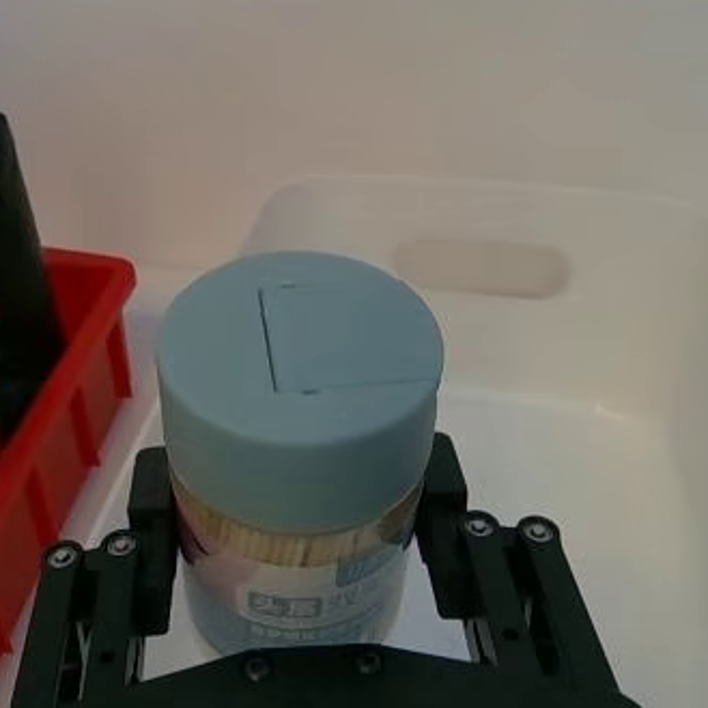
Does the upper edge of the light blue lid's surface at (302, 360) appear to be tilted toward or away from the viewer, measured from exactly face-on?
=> away
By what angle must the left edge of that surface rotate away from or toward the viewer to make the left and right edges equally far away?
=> turn it away from the viewer by 4 degrees
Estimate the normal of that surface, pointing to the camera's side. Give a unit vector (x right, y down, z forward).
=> x=0.08, y=-0.75, z=-0.66
